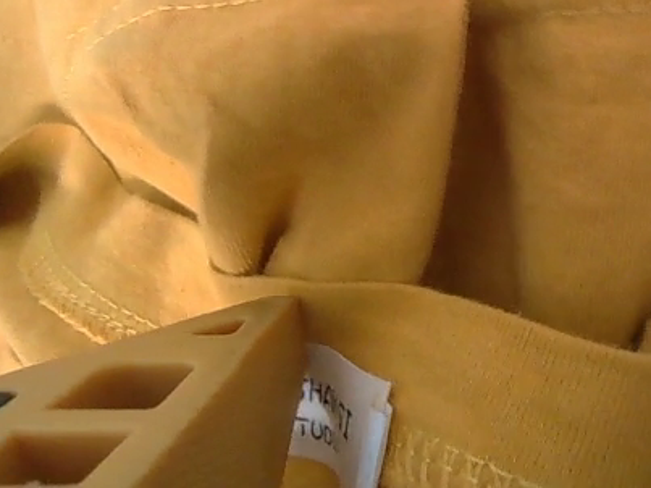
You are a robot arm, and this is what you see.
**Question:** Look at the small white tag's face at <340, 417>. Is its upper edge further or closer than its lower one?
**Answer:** Closer.

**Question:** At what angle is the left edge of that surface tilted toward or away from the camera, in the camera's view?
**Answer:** 49° away from the camera.

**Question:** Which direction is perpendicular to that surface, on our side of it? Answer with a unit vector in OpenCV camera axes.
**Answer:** (-0.74, 0.15, -0.65)

